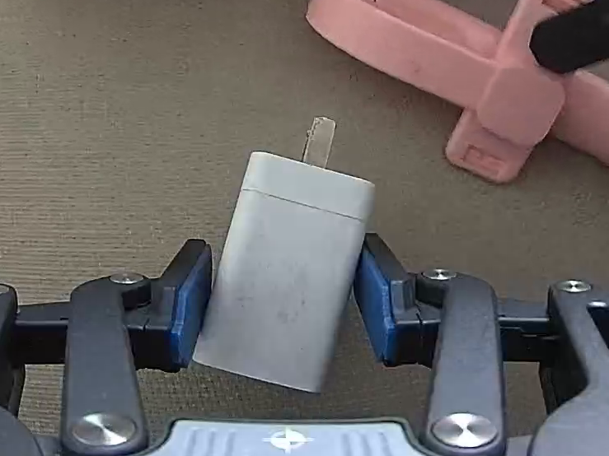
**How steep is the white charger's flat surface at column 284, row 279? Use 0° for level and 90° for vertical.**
18 deg

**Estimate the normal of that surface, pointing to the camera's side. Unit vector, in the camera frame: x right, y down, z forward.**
x=0.02, y=-0.02, z=-1.00

